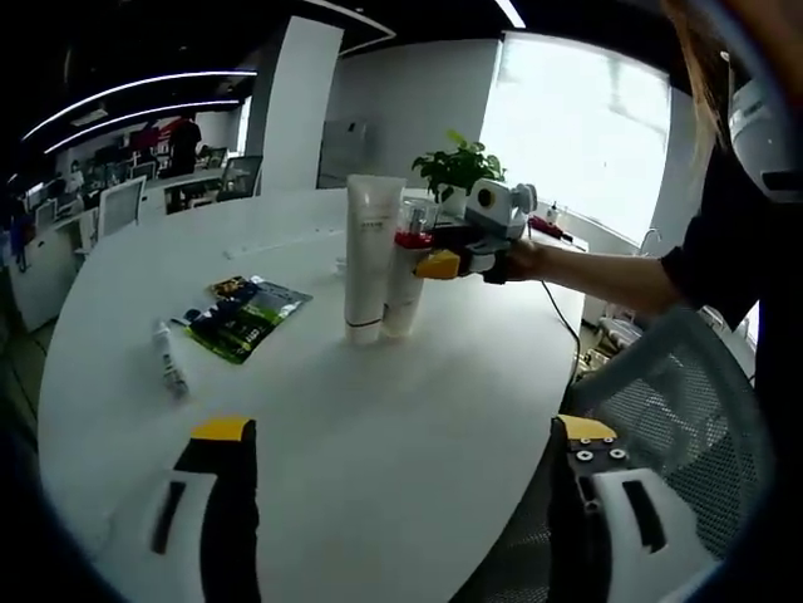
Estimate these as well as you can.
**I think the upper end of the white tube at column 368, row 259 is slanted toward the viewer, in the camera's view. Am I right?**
Yes.

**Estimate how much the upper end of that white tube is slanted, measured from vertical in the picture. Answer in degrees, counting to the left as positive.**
-5

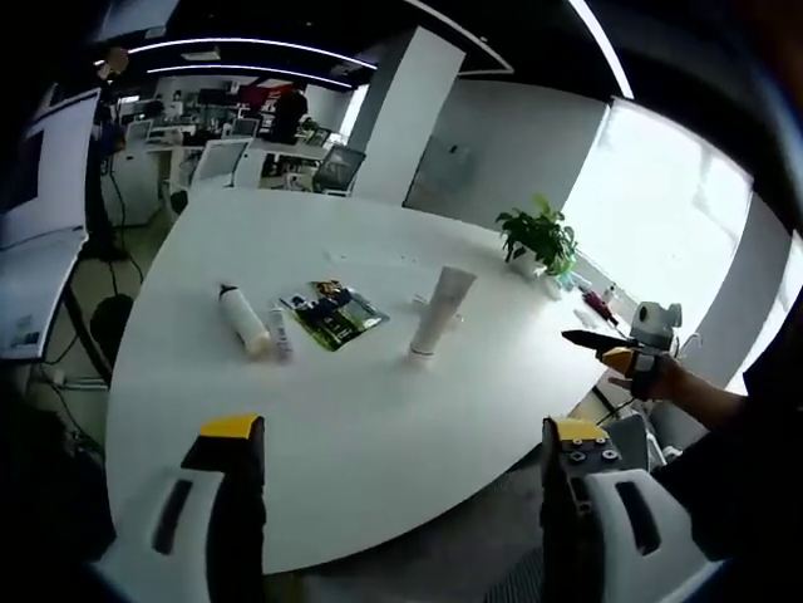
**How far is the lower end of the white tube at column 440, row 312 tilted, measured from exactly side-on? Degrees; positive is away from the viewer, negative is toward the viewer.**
29

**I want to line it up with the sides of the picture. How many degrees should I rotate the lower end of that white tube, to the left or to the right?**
Turn it 28° to the right.

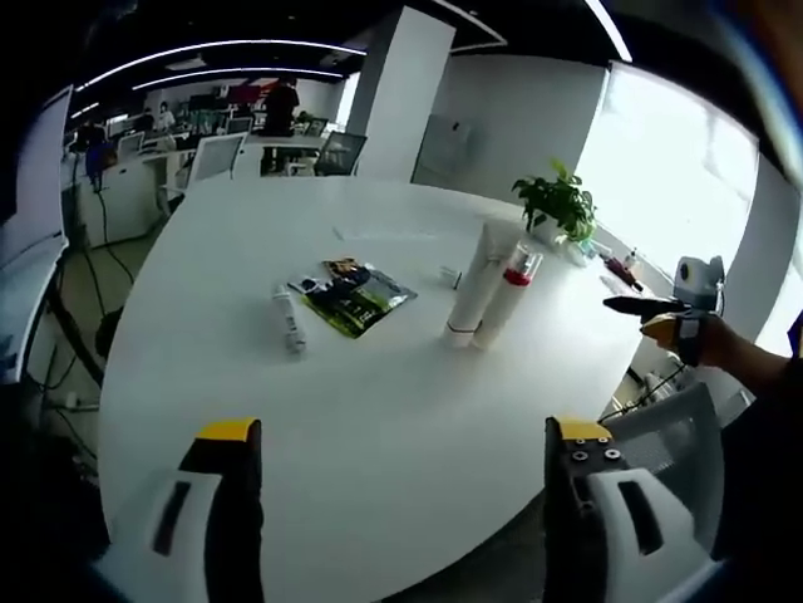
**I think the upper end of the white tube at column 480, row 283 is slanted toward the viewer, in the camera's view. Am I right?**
Yes.

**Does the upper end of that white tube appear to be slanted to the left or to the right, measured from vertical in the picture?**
To the right.

